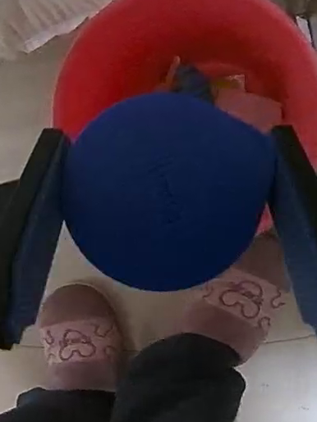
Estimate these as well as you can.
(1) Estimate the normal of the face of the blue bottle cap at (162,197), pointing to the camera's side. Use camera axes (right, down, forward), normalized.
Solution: x=-0.05, y=0.11, z=-0.99
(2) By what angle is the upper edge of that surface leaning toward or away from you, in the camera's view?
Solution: 5 degrees toward.
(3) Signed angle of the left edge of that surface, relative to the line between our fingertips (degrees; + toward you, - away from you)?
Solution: -3
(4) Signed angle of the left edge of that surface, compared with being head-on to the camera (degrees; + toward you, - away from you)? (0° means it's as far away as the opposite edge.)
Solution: -3
